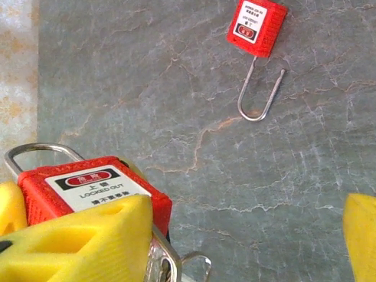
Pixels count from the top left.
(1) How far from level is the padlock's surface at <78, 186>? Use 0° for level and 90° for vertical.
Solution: 90°
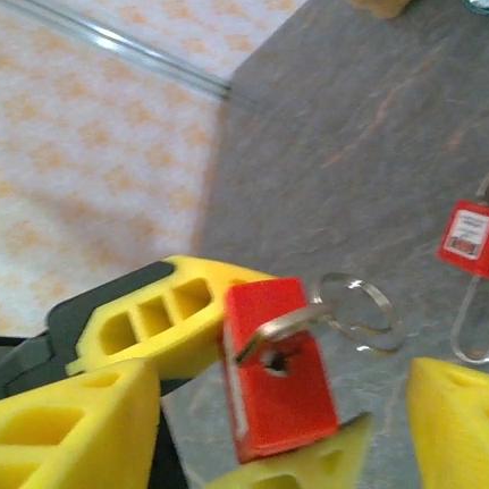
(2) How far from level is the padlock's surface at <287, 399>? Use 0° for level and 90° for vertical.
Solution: 63°
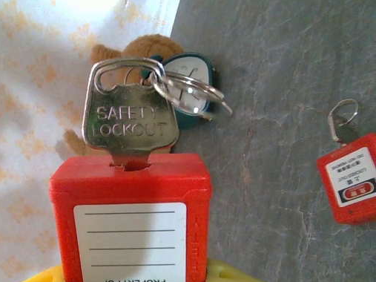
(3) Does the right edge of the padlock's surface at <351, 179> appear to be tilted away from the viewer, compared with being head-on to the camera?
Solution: No
